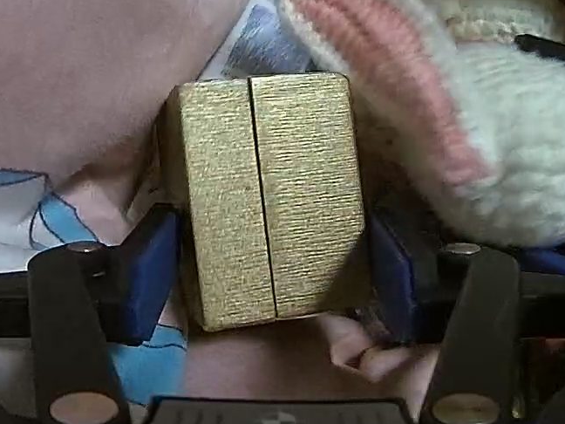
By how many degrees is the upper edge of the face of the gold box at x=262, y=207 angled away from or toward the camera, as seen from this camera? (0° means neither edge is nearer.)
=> toward the camera by 2°
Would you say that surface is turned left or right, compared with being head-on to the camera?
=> right
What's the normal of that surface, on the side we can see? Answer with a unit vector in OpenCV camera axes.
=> (0.24, 0.04, -0.97)
